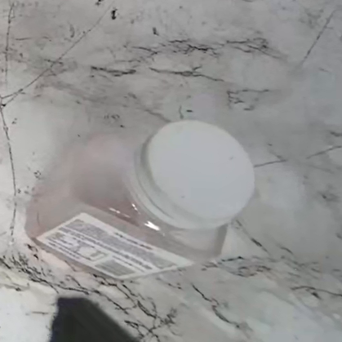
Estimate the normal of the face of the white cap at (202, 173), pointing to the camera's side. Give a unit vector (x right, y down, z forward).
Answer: [0.34, -0.26, -0.90]
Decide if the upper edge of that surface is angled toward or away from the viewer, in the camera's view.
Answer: Away
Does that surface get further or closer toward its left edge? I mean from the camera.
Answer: Closer
